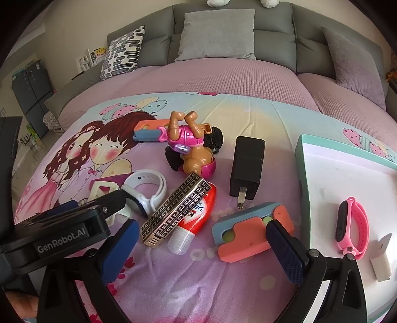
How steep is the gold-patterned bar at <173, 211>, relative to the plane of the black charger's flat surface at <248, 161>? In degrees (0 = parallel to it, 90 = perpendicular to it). 10°
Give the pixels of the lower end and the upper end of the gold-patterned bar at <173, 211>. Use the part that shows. <143, 242> and <204, 179>
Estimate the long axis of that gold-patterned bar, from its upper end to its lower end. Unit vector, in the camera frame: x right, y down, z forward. (-0.69, 0.71, -0.15)
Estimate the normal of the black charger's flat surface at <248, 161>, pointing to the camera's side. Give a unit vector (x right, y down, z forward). (-0.15, -0.56, -0.82)
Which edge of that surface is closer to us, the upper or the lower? the lower edge
